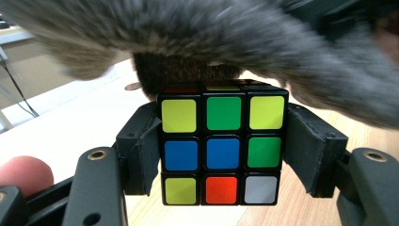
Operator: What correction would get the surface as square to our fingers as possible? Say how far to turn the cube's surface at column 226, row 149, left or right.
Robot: turn it right by 1 deg
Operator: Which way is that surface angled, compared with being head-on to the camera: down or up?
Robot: down
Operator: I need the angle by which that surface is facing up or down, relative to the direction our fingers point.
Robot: up by 5 deg
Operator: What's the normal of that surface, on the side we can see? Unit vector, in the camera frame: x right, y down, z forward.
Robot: [-0.01, 0.21, -0.98]
